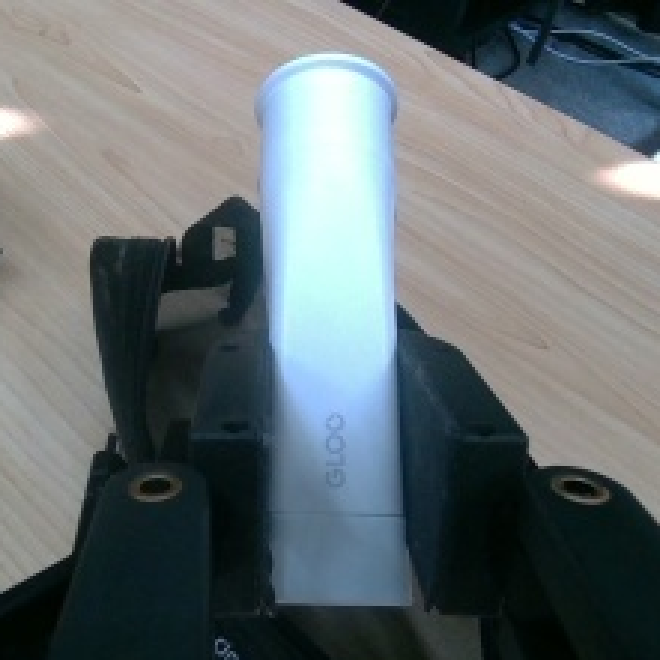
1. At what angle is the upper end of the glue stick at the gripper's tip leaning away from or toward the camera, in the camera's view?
away by 21 degrees
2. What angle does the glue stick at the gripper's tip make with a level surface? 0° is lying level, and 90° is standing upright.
21 degrees
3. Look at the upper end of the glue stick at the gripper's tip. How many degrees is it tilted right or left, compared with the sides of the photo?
left by 2 degrees
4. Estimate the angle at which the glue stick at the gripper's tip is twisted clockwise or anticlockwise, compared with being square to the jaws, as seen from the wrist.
anticlockwise by 1 degree
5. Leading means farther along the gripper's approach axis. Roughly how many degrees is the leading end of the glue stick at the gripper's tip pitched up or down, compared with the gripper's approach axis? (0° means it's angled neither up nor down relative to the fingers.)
up by 56 degrees
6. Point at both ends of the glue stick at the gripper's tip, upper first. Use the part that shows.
(320, 54) and (342, 605)
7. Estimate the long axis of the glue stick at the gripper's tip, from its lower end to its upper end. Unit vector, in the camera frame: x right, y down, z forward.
(-0.04, -0.95, 0.32)
